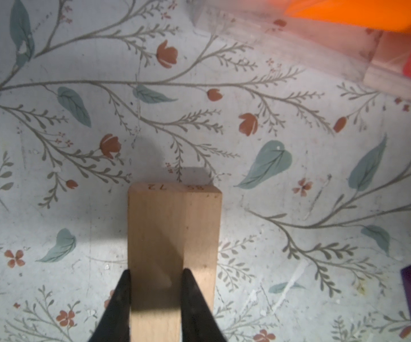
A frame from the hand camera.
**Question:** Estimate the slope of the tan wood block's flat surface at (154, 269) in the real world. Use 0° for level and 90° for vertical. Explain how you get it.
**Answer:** Normal (right, down, forward): x=0.29, y=0.18, z=-0.94
Up: x=0.27, y=0.19, z=-0.94
Result: 2°

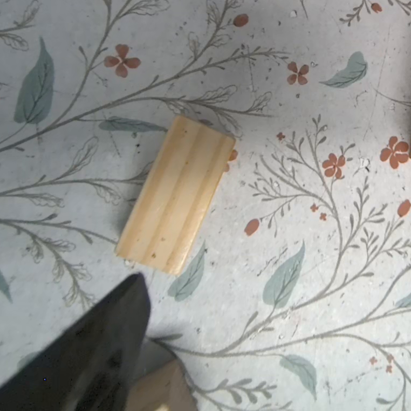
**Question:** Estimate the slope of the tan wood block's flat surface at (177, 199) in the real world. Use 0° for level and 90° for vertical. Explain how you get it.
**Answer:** Normal (right, down, forward): x=-0.04, y=0.21, z=-0.98
Up: x=-0.05, y=0.21, z=-0.98
Result: 1°

